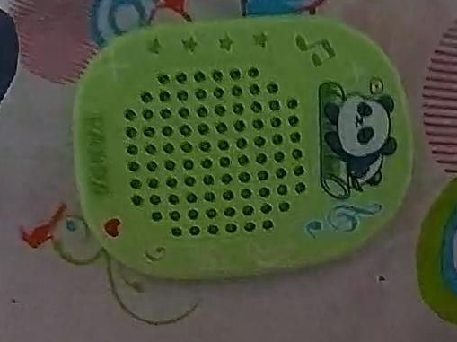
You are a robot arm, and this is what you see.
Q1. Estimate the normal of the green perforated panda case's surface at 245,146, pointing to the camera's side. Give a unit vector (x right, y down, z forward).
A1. x=0.06, y=0.14, z=-0.99

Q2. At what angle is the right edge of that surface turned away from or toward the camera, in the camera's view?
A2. 5 deg away

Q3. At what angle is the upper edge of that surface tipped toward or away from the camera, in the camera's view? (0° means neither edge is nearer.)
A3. 6 deg toward

